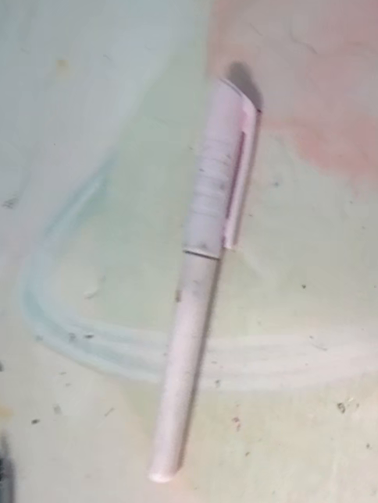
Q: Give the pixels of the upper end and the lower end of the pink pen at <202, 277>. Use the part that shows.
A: <243, 65> and <162, 482>
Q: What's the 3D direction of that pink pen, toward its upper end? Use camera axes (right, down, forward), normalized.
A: x=0.22, y=-0.98, z=-0.02
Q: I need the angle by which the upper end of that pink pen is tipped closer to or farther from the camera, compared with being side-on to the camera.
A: 3 degrees closer
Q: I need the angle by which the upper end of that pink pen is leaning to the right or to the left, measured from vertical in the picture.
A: 11 degrees right
